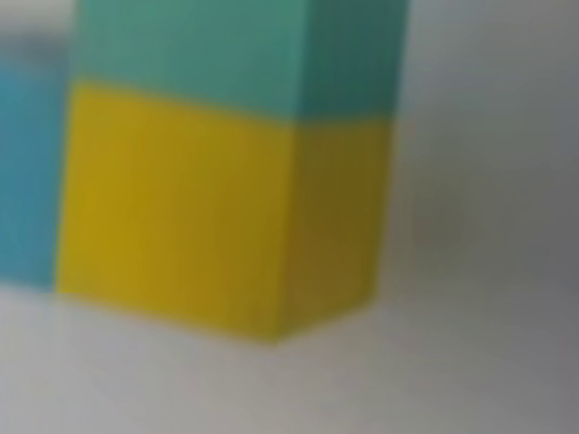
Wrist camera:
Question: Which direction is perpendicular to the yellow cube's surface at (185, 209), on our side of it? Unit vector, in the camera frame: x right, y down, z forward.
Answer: x=-0.42, y=0.18, z=-0.89

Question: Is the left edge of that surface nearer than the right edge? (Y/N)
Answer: N

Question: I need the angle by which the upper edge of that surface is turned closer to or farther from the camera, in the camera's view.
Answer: closer by 12°

